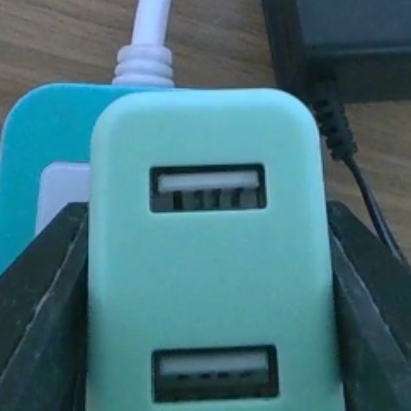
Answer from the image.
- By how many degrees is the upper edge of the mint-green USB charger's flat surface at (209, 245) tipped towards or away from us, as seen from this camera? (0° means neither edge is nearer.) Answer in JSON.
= {"direction": "towards", "degrees": 4}
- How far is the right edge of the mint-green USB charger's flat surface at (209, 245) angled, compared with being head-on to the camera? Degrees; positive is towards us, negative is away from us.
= -1
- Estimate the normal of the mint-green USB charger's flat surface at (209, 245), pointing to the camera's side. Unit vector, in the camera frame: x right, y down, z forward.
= x=0.02, y=0.02, z=-1.00
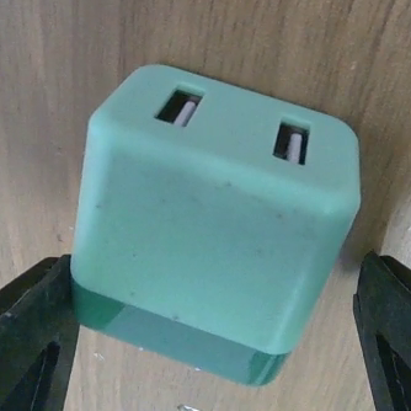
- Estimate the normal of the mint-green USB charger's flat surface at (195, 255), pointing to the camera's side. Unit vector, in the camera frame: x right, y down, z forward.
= x=-0.23, y=0.56, z=-0.79
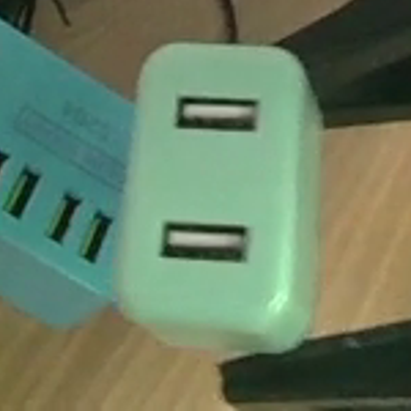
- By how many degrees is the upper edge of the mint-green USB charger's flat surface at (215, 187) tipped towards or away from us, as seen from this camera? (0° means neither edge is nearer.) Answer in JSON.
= {"direction": "away", "degrees": 10}
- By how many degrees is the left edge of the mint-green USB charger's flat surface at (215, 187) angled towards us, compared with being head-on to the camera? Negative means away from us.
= -6
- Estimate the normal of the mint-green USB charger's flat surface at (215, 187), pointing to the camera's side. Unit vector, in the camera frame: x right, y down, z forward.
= x=-0.11, y=-0.17, z=-0.98
